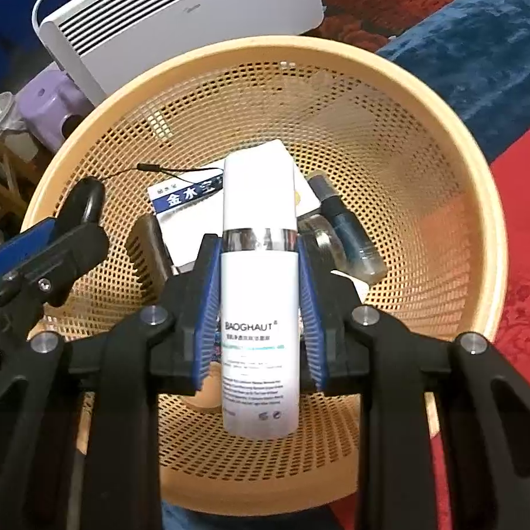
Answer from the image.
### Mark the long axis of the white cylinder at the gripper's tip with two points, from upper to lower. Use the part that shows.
column 256, row 141 and column 258, row 439

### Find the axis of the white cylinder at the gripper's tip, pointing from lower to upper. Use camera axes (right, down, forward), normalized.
(-0.01, -1.00, 0.03)

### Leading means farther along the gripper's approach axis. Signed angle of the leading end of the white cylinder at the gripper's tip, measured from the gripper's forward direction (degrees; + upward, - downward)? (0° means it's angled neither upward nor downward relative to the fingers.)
57

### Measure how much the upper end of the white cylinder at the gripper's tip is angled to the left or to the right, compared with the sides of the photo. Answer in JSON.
{"direction": "none", "degrees": 0}

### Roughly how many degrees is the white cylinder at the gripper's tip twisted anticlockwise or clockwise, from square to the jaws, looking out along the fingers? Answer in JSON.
{"direction": "none", "degrees": 0}

